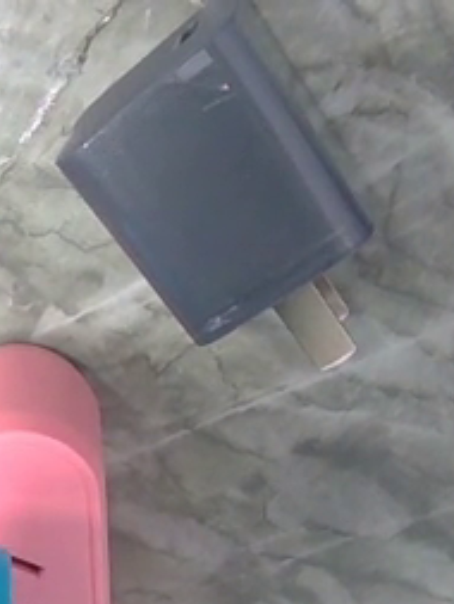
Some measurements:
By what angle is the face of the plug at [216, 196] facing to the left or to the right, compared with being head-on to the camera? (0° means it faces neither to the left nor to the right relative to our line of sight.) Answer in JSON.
{"direction": "left", "degrees": 1}
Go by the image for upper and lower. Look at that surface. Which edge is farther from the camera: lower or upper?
lower
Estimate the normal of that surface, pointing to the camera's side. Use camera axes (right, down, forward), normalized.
x=0.00, y=0.38, z=-0.92
